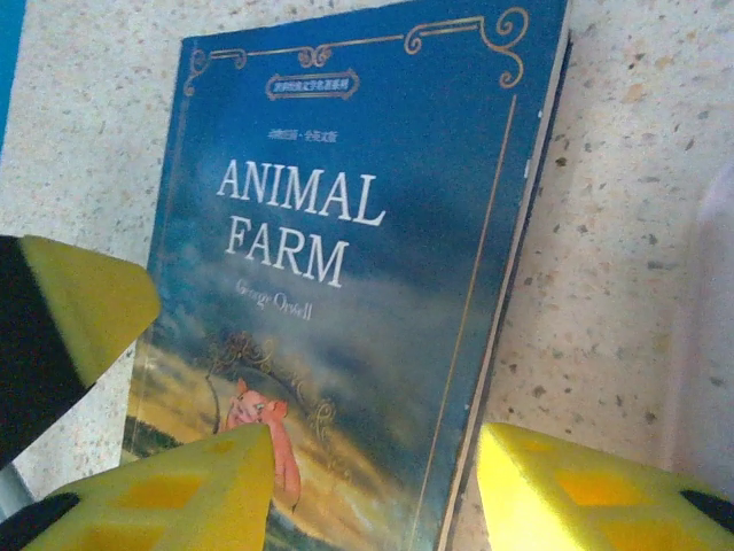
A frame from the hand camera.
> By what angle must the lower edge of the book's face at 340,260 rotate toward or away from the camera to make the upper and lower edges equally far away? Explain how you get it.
Normal (right, down, forward): [-0.59, -0.02, -0.81]
Result: turn it away from the camera by 4°
